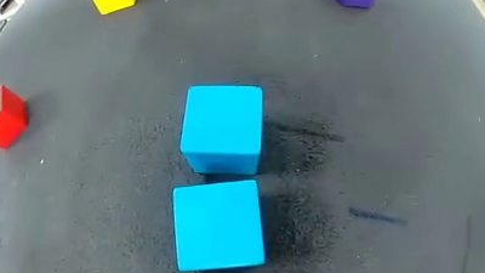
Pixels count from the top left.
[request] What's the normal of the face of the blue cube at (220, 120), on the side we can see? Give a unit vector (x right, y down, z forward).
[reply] [-0.02, -0.37, -0.93]
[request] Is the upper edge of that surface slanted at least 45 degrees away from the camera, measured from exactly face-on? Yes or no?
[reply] no
